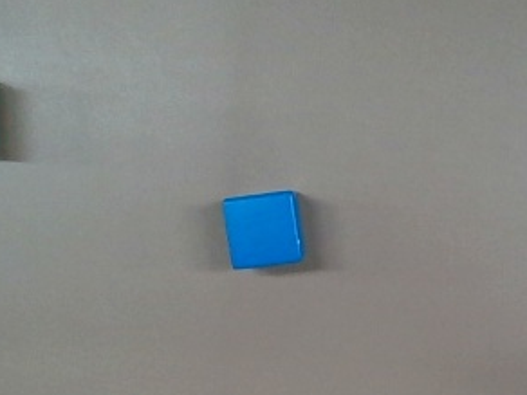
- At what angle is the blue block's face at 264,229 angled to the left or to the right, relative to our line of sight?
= left by 7 deg
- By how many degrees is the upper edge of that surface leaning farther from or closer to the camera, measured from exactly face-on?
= closer by 3 deg
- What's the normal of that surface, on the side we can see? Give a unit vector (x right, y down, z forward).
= [-0.13, 0.00, -0.99]
